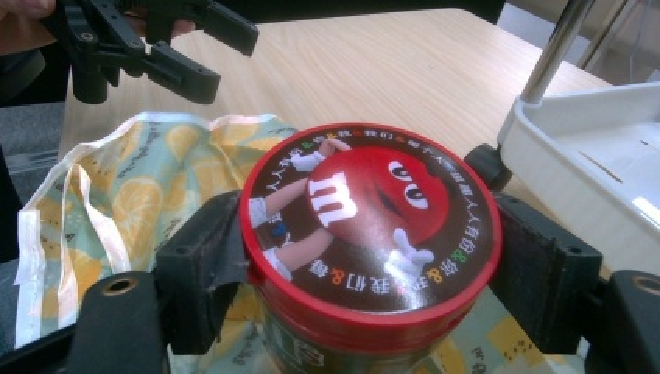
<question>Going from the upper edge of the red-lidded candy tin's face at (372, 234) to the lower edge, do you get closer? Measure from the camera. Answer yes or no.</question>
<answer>yes</answer>
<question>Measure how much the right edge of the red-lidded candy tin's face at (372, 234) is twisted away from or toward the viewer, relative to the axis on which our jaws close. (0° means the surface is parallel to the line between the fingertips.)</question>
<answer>away from the viewer by 3°</answer>
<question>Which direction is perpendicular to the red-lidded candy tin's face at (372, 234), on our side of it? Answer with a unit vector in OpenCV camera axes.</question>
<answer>x=0.06, y=-0.66, z=-0.75</answer>
